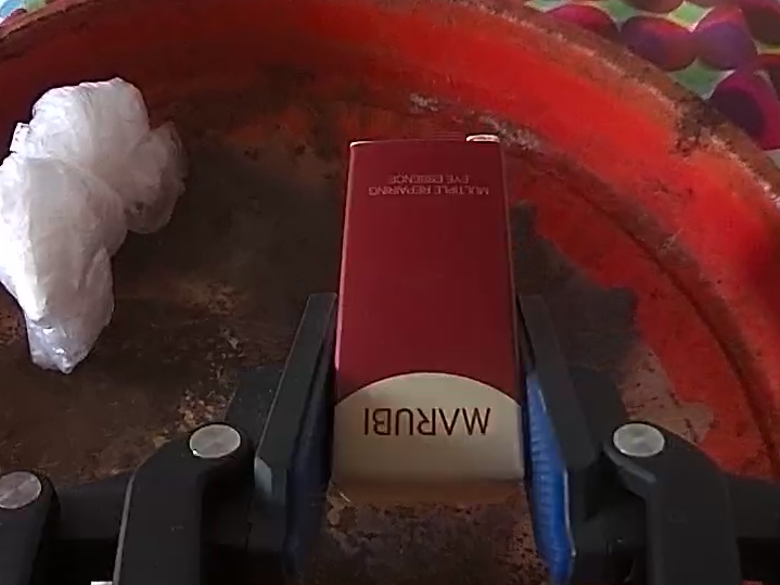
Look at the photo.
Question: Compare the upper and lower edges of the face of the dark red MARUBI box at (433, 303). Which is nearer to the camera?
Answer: lower

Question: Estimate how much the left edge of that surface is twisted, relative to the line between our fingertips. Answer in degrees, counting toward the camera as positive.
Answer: -1

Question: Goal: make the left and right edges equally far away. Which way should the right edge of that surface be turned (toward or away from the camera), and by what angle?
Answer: 0°

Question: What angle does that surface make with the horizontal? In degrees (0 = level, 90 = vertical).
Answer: 3°

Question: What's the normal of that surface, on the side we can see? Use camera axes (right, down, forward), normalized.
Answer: [-0.06, -0.40, -0.91]

